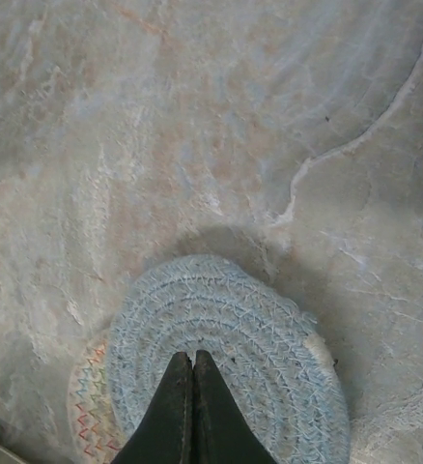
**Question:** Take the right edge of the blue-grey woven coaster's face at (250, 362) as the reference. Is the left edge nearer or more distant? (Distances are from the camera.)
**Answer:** more distant

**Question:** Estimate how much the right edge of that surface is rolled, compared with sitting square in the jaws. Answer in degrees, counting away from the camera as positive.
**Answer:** -31

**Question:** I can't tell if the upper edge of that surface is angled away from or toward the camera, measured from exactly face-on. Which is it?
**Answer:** toward the camera

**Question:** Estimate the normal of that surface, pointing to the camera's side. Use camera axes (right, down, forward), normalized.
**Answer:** x=-0.47, y=0.11, z=-0.87

